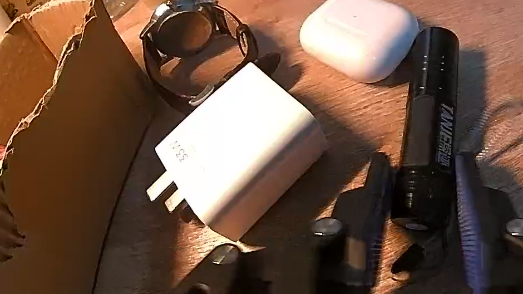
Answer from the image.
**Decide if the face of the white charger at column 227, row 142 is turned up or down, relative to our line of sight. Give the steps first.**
Normal (right, down, forward): (-0.36, -0.46, -0.81)
Result: up

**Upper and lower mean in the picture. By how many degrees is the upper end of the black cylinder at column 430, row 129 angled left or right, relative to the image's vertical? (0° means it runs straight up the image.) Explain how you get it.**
Ends: upper column 437, row 27; lower column 422, row 230
Result: right by 4 degrees

